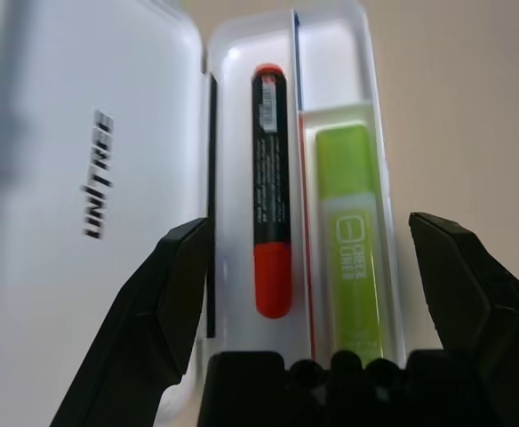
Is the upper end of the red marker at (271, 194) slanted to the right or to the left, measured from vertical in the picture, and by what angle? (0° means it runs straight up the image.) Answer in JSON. {"direction": "left", "degrees": 2}
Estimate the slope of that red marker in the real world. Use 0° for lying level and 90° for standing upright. 1 degree.
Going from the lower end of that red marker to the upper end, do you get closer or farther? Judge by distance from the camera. Farther.
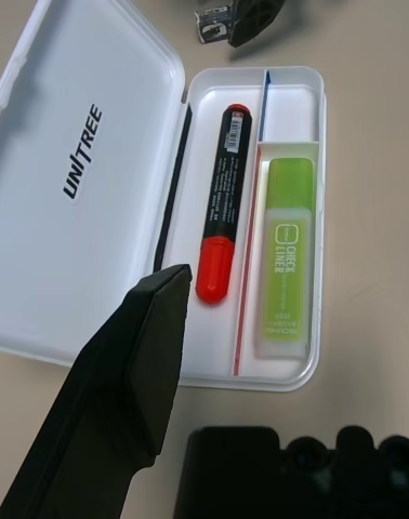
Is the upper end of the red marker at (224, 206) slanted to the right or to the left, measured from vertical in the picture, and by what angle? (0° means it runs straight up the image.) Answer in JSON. {"direction": "right", "degrees": 9}
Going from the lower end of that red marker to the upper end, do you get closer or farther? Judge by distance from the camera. Farther.
